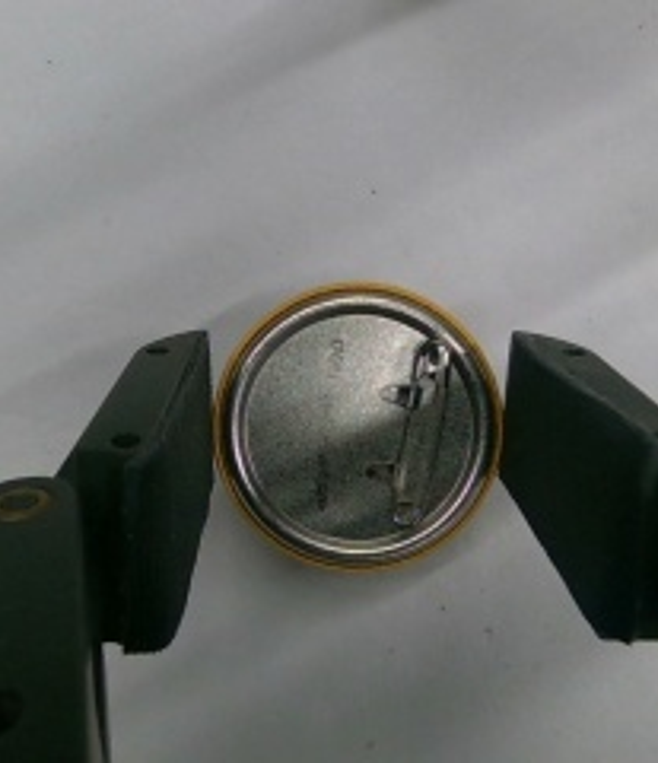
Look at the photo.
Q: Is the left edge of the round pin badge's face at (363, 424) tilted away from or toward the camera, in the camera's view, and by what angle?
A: 5 degrees toward the camera
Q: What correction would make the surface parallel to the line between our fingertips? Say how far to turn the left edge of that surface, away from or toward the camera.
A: Turn it 1 degree away from the camera
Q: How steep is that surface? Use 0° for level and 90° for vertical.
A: 5 degrees
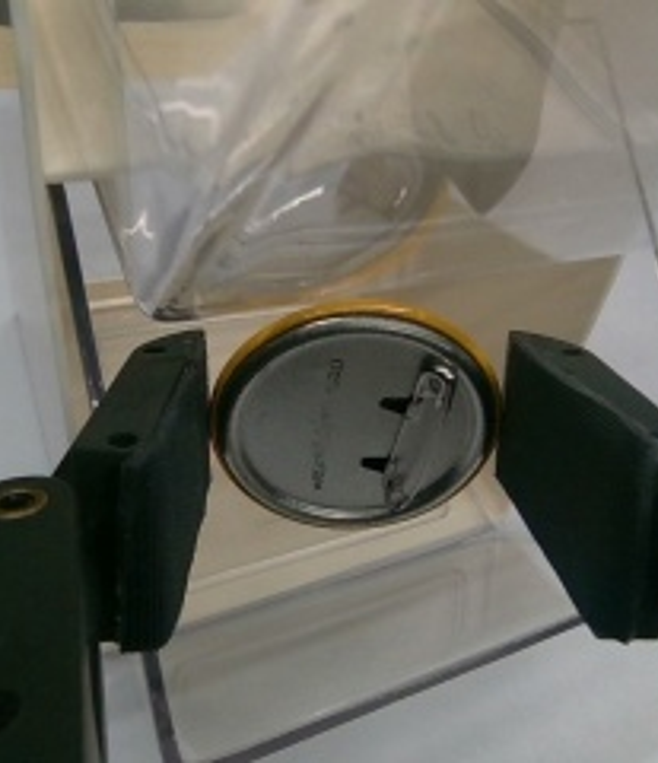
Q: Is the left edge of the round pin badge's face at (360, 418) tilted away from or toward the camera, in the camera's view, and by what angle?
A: 6 degrees toward the camera
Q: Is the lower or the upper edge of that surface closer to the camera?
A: The upper edge
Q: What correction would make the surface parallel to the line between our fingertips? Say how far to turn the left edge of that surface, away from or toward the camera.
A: Turn it 2 degrees away from the camera
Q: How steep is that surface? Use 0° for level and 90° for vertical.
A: 55 degrees
